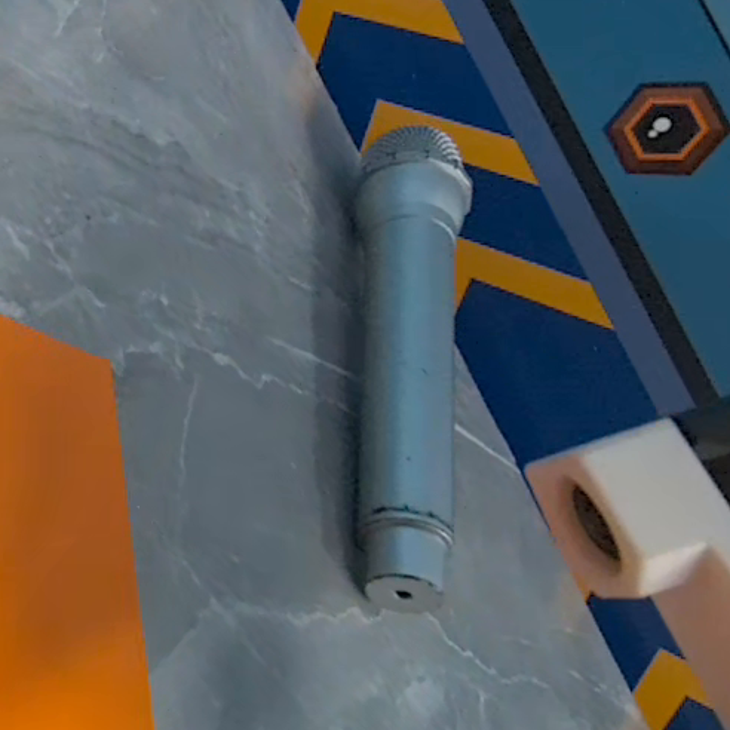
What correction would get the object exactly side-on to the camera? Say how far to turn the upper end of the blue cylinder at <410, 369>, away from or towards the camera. turn it 42 degrees towards the camera
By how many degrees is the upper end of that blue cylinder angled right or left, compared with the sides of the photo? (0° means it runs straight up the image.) 2 degrees right
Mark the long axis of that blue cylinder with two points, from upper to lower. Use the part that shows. <419, 125> and <401, 611>
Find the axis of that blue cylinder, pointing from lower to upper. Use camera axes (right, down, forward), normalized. x=0.05, y=-0.76, z=0.64
